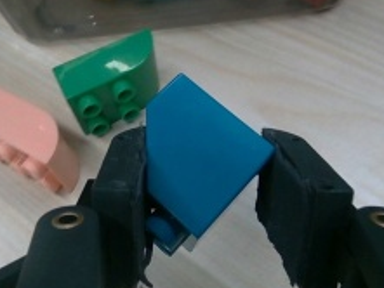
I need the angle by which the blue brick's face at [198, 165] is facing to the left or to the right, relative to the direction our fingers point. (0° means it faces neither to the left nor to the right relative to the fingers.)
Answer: 10 degrees left
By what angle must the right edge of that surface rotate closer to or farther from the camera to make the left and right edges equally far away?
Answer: Turn it 4 degrees farther from the camera
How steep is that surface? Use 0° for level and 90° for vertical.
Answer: 12 degrees
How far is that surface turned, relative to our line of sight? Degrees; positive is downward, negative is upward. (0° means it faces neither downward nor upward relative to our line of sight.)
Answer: -14
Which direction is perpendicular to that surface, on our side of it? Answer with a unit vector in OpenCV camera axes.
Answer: (-0.09, -0.29, -0.95)
